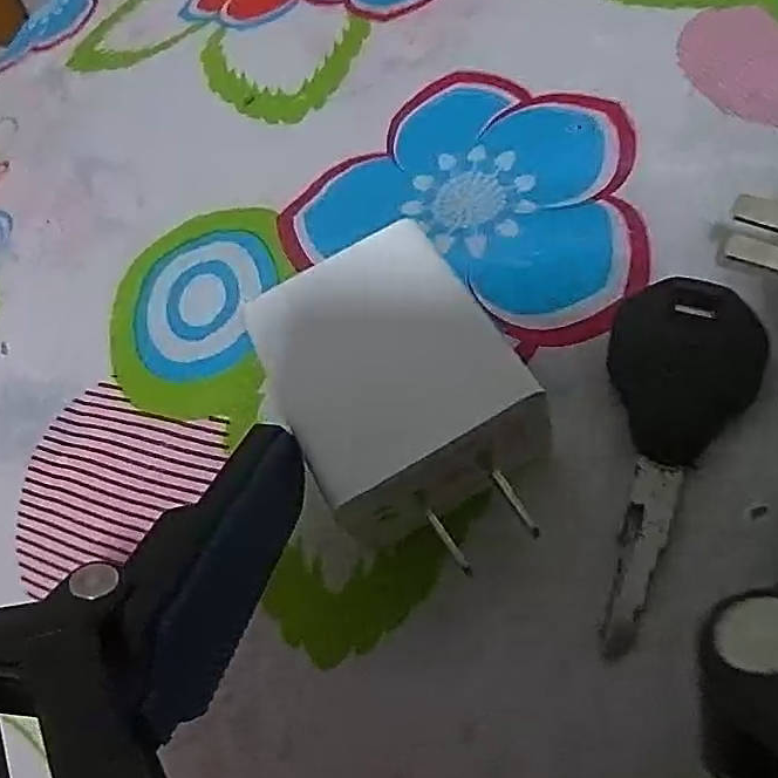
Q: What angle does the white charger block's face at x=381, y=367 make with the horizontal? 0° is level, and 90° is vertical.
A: 1°
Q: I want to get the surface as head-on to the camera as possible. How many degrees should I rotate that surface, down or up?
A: turn it down by 30°
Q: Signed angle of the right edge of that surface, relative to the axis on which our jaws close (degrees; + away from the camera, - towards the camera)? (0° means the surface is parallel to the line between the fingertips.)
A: -5
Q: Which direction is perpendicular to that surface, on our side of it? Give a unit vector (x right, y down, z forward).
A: [-0.25, -0.45, -0.86]
